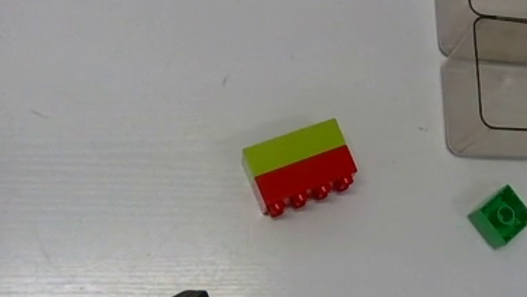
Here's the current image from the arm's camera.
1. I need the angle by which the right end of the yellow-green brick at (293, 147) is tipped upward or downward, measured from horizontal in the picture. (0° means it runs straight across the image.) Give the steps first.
Ends: right (341, 130); left (246, 164)
Result: up by 20 degrees
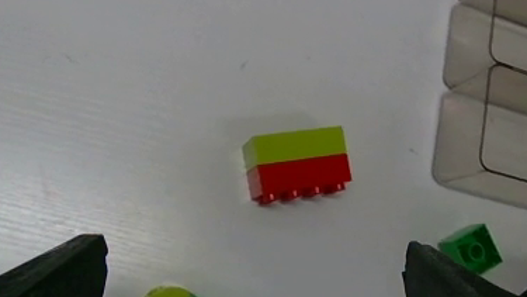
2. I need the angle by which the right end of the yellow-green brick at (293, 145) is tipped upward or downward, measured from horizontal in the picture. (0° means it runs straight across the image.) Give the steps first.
Ends: right (344, 138); left (243, 152)
Result: up by 8 degrees
